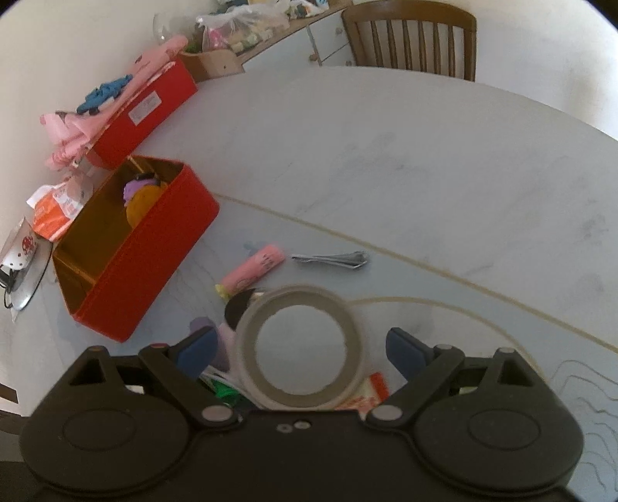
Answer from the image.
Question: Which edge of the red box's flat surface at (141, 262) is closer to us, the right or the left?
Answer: left

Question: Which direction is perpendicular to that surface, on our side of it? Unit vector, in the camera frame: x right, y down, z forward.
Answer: x=0.79, y=0.32, z=-0.52

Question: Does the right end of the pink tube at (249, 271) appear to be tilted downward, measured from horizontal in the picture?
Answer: no

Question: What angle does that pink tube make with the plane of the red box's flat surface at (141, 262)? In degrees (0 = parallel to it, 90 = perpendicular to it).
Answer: 25 deg

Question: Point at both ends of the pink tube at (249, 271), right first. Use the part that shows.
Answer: (280, 249) and (219, 294)

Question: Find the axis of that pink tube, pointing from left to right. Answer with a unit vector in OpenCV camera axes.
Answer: x=0.80, y=-0.59, z=0.06

